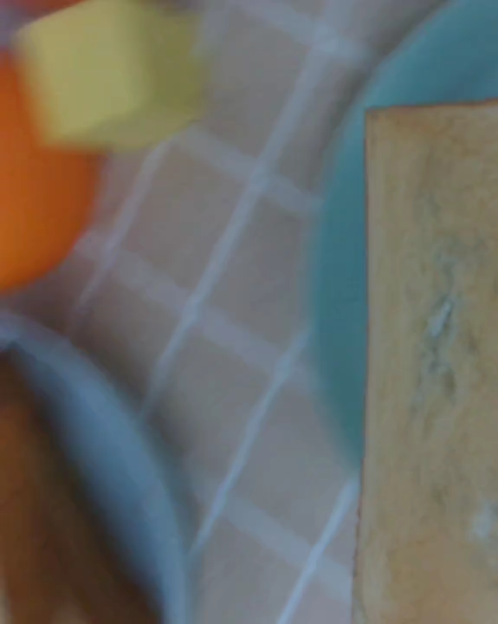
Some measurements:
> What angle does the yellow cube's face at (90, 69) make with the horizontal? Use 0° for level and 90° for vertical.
4°
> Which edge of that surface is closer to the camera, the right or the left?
Right
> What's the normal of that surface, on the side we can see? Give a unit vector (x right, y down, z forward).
x=-0.55, y=0.05, z=-0.83
